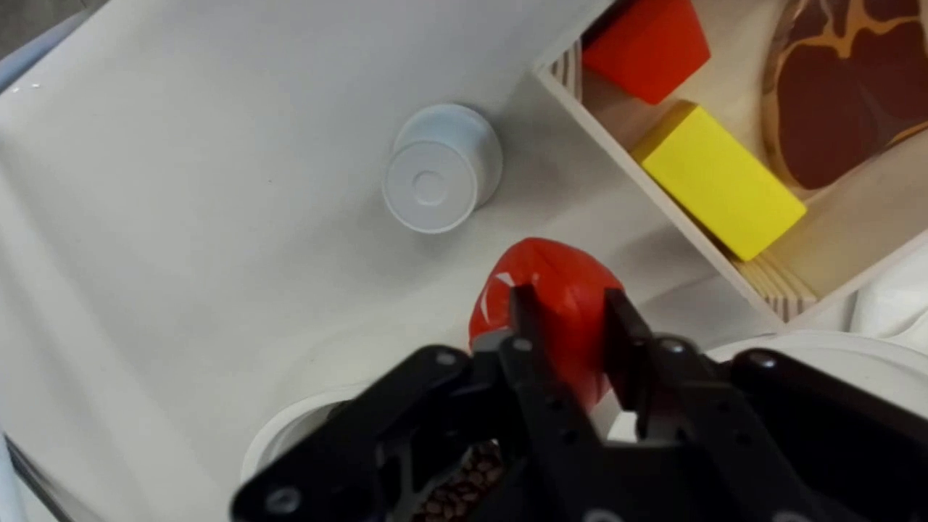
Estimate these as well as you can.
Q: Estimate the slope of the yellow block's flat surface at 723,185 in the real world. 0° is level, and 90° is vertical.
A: 5 degrees
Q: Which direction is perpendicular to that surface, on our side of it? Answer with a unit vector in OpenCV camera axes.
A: x=-0.09, y=0.27, z=-0.96
